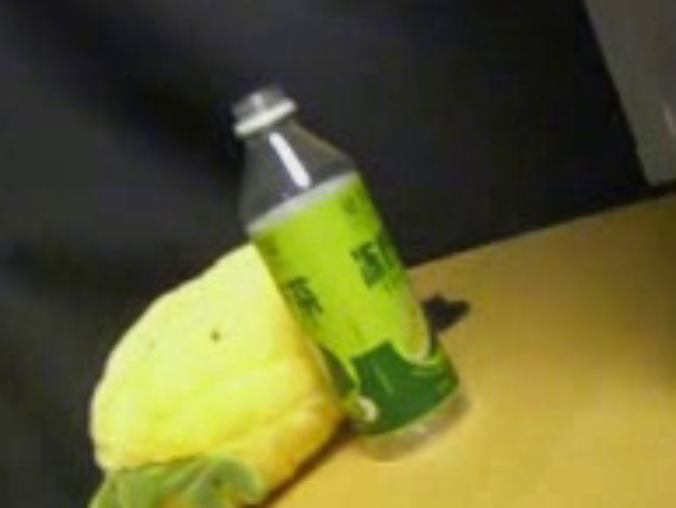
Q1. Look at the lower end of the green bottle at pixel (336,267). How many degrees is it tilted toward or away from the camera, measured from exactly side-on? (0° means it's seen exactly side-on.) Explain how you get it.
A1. Ends: lower (433,437); upper (254,94)
Axis, upper to lower (right, down, forward): x=0.46, y=0.89, z=0.07
Result: 5° away from the camera

